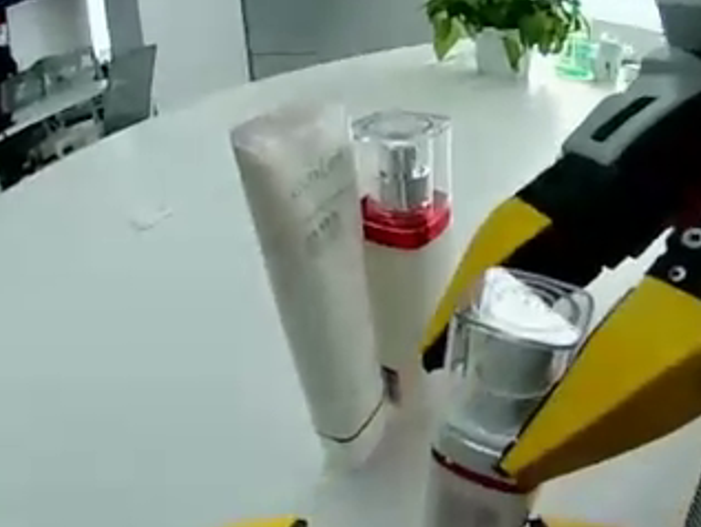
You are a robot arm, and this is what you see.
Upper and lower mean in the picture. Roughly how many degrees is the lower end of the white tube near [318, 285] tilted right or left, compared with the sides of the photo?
11° right
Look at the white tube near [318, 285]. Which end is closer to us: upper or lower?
the upper end
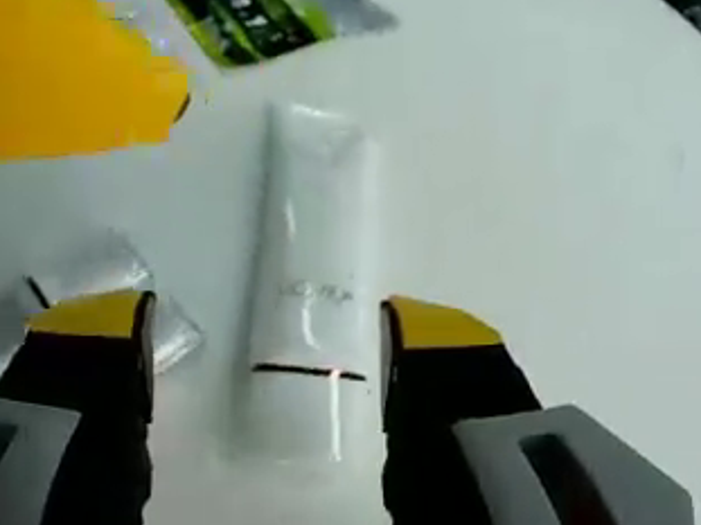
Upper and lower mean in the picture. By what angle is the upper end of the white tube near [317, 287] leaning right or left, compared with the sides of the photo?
4° right
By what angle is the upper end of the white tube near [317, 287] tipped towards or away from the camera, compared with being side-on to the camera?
38° away from the camera
